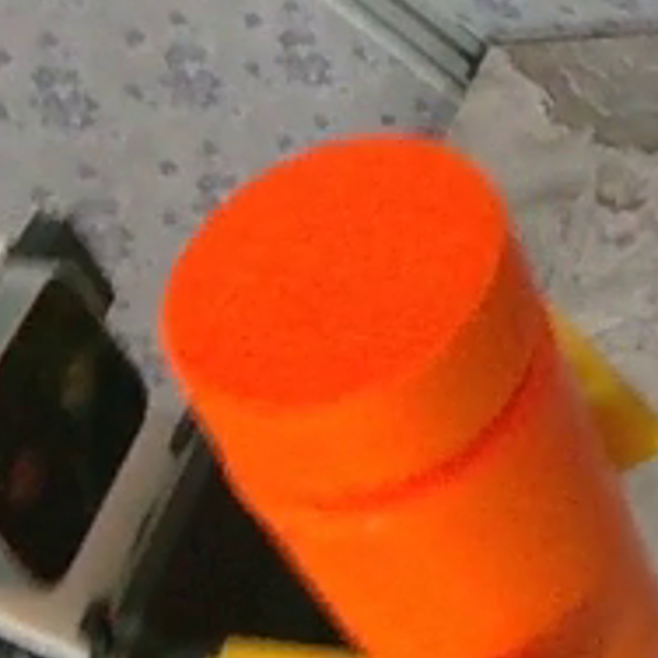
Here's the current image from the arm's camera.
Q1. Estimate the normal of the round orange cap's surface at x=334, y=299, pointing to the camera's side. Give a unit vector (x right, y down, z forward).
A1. (-0.36, -0.58, -0.73)

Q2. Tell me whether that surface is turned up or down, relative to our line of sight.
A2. up

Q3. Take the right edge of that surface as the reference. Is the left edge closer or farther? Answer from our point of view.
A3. farther

